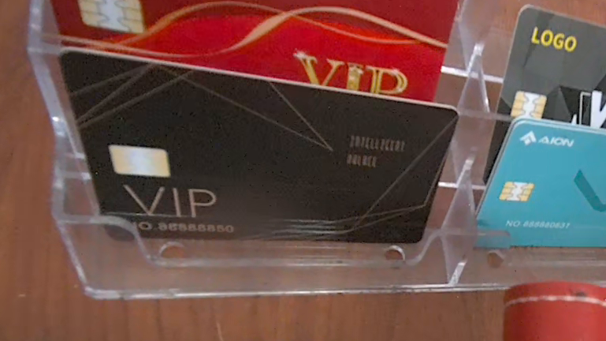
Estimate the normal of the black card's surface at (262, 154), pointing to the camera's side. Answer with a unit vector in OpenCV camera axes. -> [0.03, 0.68, -0.73]
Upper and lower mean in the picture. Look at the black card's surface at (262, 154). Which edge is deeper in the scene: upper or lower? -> Lower
